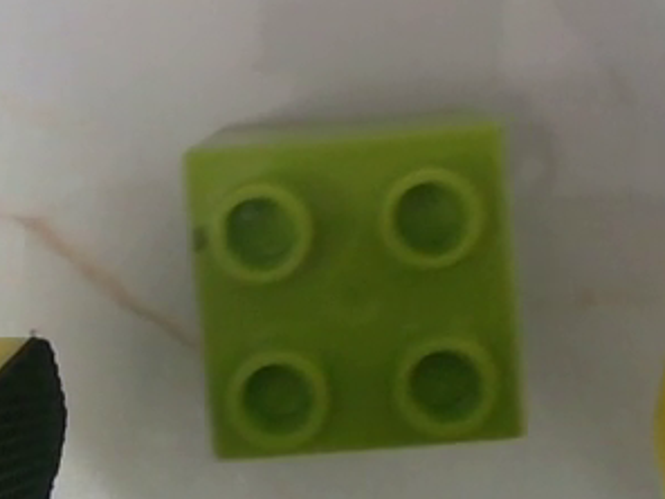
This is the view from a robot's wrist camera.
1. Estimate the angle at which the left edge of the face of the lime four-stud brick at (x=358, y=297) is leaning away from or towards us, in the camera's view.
4 degrees away
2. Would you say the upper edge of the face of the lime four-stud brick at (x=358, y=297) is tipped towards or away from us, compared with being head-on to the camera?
Towards
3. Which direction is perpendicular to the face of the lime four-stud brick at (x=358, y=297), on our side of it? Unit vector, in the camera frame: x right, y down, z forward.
[-0.09, 0.27, -0.96]
